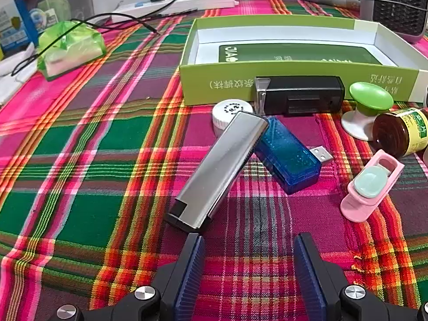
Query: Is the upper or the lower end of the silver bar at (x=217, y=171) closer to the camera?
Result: the lower end
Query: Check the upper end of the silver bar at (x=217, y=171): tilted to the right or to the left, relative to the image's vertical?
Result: to the right
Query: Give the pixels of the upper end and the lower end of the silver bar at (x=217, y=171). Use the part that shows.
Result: (x=255, y=111) and (x=181, y=231)
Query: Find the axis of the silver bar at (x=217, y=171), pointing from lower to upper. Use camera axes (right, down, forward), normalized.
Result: [0.50, -0.77, 0.39]
